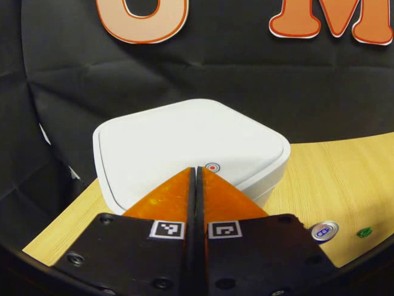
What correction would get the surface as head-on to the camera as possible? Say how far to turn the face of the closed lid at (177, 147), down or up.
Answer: Turn it 48° down.
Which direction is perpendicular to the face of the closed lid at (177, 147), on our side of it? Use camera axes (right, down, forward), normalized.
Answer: (-0.01, -0.74, -0.68)
